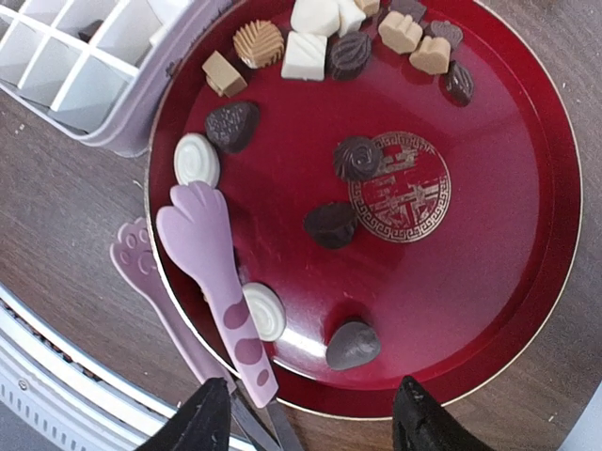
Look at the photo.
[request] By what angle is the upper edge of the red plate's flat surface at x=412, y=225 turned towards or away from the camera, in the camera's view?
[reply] towards the camera by 4 degrees
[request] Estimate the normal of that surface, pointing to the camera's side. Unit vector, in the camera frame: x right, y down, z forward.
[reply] x=0.06, y=0.06, z=-1.00
